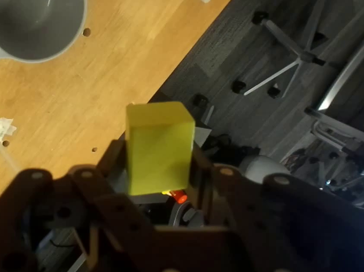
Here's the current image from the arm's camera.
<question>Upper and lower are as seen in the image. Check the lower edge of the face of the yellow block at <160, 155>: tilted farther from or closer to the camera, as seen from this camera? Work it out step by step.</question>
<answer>Normal (right, down, forward): (0.34, 0.41, -0.85)
Result: farther</answer>
